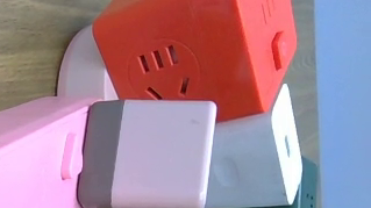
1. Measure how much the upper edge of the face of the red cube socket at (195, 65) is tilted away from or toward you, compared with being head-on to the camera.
Toward me by 26 degrees
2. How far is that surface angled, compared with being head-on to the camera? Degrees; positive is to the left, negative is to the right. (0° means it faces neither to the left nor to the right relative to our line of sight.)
14
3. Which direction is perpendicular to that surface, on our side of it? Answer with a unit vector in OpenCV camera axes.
x=-0.24, y=0.48, z=-0.84
